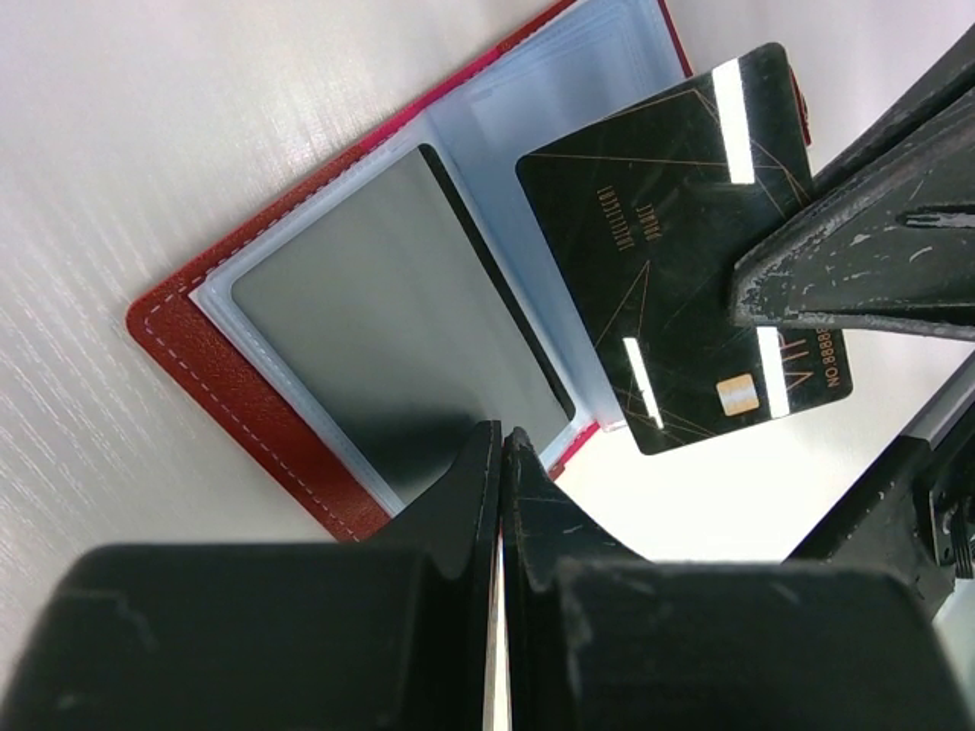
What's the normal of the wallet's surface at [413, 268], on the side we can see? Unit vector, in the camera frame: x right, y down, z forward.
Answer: (0.53, 0.14, -0.84)
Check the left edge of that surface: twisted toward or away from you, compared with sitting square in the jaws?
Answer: toward
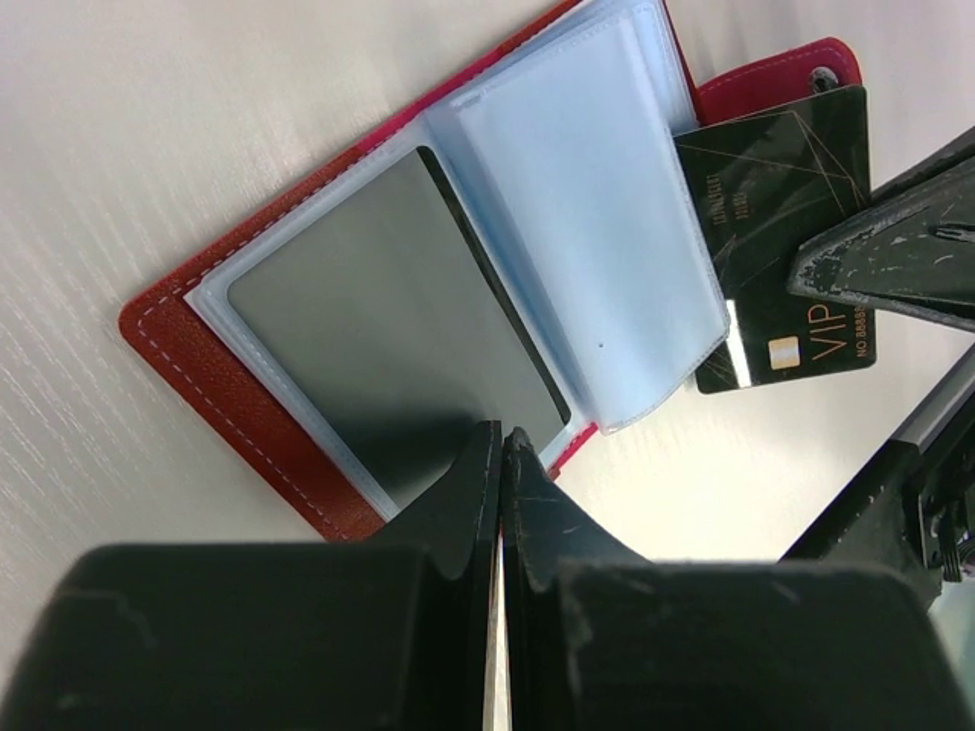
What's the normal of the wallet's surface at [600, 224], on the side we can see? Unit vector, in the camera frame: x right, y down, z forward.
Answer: (0.42, 0.20, -0.89)
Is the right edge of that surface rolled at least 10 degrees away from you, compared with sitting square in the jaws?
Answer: yes
